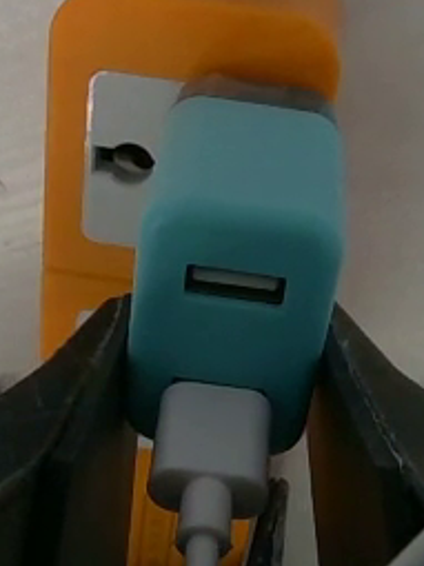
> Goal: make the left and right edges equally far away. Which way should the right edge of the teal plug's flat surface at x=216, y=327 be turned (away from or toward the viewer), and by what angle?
turn it 4° away from the viewer
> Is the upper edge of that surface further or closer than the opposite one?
closer
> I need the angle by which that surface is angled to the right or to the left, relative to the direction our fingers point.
3° left
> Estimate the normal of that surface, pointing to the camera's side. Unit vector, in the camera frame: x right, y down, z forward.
[-0.07, 0.51, -0.86]
